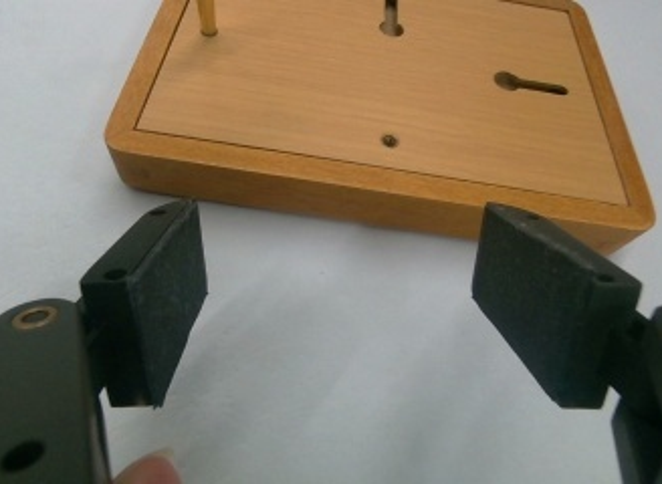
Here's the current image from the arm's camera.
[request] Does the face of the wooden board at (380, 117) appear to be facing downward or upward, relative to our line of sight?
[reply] Up.
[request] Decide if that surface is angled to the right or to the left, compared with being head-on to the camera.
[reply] Right.
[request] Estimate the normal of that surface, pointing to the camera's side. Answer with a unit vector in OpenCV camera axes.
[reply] (0.16, -0.49, -0.86)
